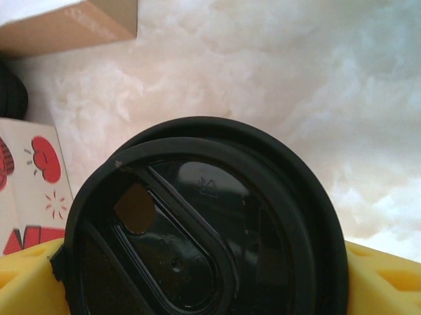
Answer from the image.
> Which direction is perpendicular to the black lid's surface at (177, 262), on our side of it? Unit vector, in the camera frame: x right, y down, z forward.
[-0.30, -0.07, -0.95]
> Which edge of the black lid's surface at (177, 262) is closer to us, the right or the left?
the right edge
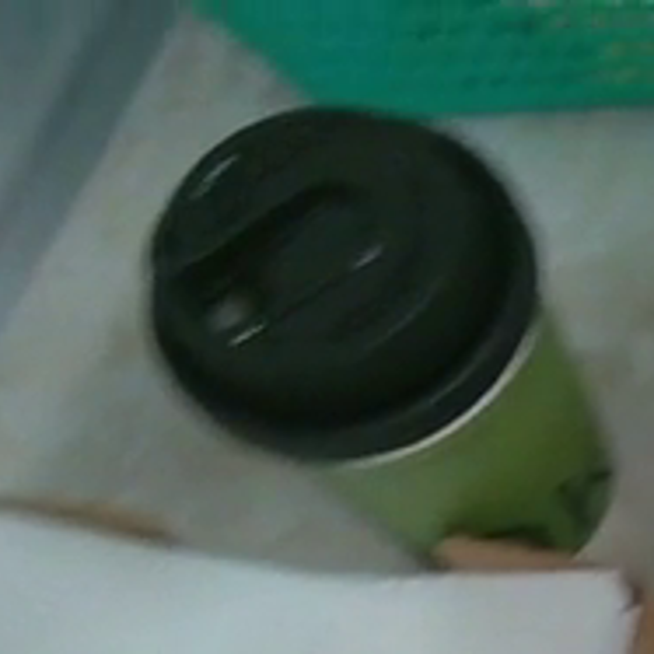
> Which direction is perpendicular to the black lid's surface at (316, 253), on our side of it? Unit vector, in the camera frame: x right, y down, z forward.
[-0.42, -0.52, -0.74]
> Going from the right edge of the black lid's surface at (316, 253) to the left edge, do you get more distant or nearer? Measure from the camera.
more distant
